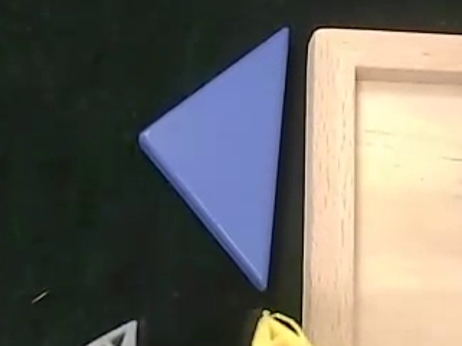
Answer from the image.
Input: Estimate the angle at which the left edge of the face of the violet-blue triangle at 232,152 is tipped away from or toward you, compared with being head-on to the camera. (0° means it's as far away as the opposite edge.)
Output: 6 degrees toward
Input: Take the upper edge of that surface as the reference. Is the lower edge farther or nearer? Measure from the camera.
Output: nearer
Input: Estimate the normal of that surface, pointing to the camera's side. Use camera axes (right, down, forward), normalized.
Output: x=0.09, y=-0.28, z=-0.96
